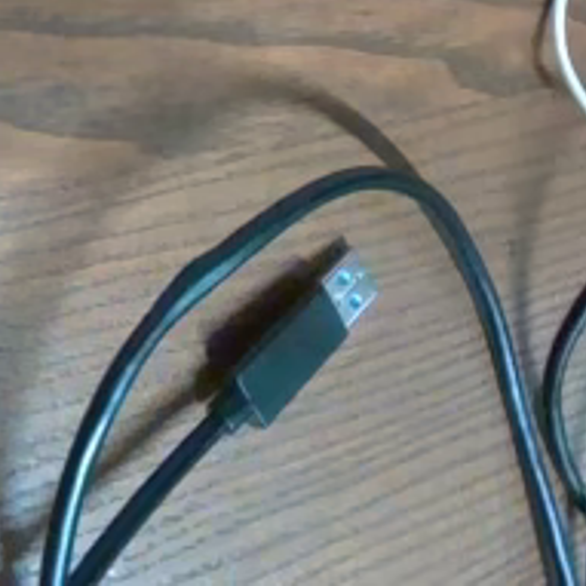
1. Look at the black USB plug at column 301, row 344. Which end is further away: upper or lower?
Upper.
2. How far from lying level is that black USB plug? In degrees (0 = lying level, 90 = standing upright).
8°.
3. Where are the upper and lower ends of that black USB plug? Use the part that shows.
column 370, row 267 and column 229, row 422
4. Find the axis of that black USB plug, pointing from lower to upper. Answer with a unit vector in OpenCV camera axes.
x=0.61, y=-0.62, z=0.50
